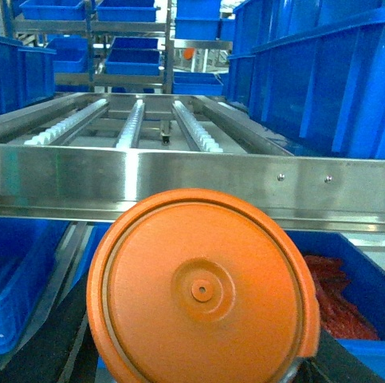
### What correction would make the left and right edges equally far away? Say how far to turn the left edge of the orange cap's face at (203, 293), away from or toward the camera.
turn it away from the camera by 12 degrees

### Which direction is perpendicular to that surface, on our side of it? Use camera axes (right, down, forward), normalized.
[0.18, -0.20, -0.96]

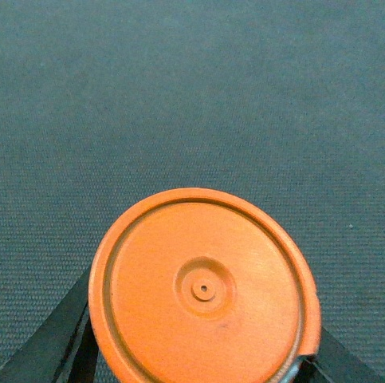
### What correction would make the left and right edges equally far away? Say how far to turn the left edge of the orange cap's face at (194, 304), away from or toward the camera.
turn it away from the camera by 10 degrees

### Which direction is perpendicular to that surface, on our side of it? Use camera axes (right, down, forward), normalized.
[0.16, -0.39, -0.91]

